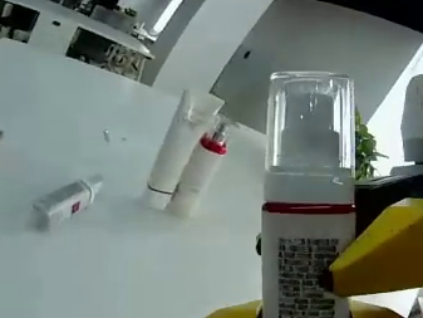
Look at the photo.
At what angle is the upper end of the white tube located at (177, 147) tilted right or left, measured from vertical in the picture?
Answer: Right by 26 degrees.
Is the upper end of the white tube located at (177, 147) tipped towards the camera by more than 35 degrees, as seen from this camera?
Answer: No.
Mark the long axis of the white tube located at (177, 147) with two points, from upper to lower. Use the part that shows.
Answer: (208, 92) and (151, 206)
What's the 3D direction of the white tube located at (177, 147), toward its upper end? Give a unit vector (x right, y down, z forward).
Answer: (0.47, -0.84, -0.28)
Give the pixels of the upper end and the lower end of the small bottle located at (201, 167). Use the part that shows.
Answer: (227, 119) and (177, 216)
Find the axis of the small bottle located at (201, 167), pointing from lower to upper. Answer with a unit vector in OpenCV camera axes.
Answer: (0.47, -0.85, -0.26)
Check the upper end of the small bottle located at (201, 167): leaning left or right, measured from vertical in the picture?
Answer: Right.
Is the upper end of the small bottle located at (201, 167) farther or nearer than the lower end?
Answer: Nearer.
